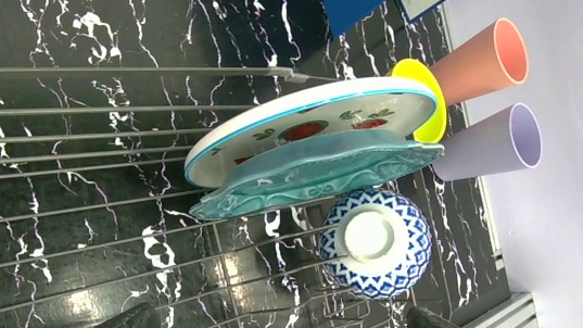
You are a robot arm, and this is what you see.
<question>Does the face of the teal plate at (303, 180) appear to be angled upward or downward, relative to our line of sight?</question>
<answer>down</answer>
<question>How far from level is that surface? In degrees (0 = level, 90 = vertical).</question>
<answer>83°</answer>
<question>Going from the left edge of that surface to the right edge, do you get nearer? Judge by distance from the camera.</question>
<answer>no</answer>
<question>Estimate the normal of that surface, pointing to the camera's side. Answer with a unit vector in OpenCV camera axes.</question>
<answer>(0.30, 0.92, -0.26)</answer>
